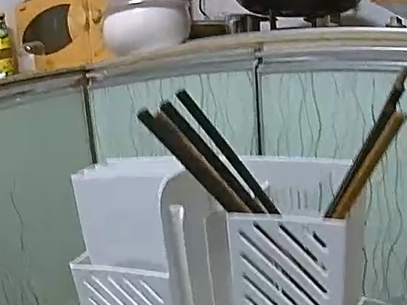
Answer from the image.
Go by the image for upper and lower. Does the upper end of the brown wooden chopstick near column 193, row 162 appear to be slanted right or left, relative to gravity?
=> Left.
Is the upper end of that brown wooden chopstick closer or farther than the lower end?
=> Closer.
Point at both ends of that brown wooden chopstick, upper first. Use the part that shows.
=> column 143, row 107 and column 242, row 217
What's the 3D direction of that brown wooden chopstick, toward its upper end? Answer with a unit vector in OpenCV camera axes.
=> (-0.64, -0.74, -0.23)
